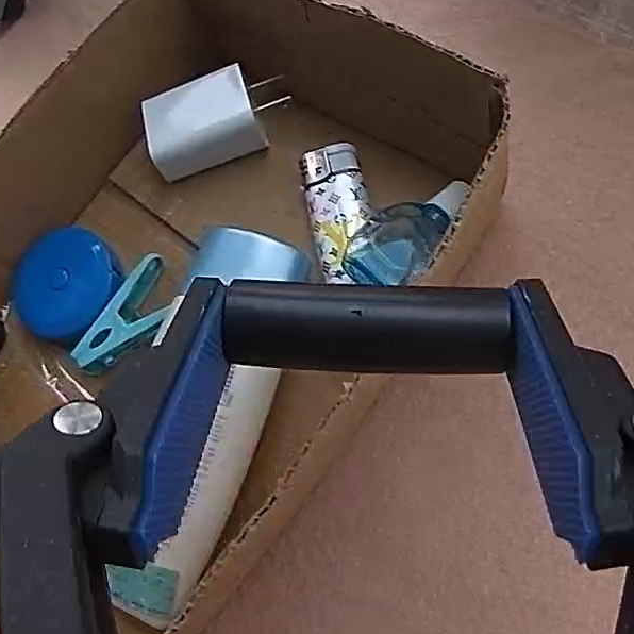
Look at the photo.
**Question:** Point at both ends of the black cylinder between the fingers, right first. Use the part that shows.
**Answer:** (512, 333) and (221, 322)

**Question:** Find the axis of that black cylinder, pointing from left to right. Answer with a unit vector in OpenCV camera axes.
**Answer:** [1.00, 0.05, -0.08]

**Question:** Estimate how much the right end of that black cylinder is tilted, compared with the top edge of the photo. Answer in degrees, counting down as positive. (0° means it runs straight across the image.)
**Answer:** 2

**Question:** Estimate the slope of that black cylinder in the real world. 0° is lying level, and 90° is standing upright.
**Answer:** 9°

